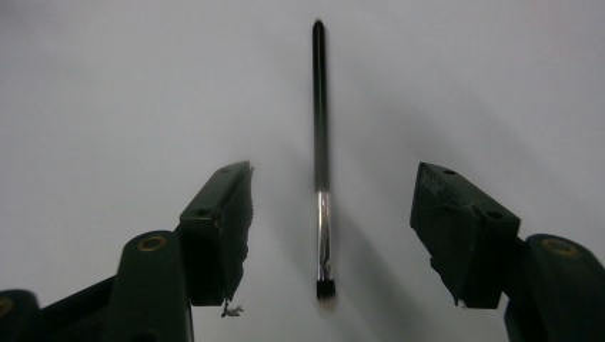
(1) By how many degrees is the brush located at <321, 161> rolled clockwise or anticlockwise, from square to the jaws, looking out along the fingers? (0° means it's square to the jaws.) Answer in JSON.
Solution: {"direction": "anticlockwise", "degrees": 1}
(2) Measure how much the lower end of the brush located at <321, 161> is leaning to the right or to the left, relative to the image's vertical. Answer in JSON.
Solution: {"direction": "right", "degrees": 1}
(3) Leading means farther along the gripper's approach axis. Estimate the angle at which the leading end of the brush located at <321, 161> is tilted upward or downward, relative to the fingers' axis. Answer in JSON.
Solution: {"direction": "up", "degrees": 58}
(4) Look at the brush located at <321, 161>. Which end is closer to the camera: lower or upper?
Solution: The lower end
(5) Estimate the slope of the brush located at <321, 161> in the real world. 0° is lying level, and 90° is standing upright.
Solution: 1 deg
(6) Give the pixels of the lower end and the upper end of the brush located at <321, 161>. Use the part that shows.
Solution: <324, 299> and <318, 20>
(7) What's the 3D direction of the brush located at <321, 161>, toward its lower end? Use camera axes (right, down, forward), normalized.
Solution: x=0.01, y=0.97, z=-0.24
